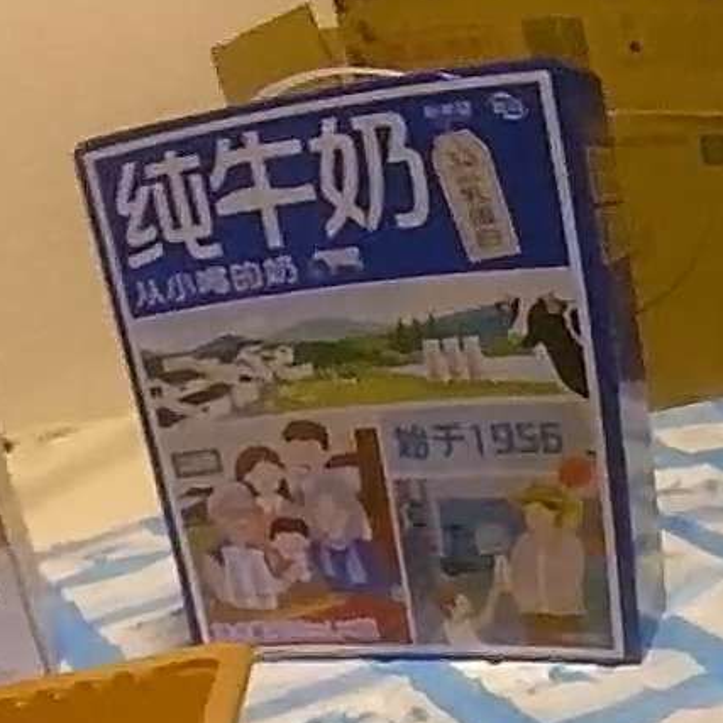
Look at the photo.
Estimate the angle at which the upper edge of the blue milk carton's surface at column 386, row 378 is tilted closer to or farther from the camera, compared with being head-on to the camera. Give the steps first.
Normal (right, down, forward): (-0.33, 0.17, -0.93)
Result: 11 deg closer.
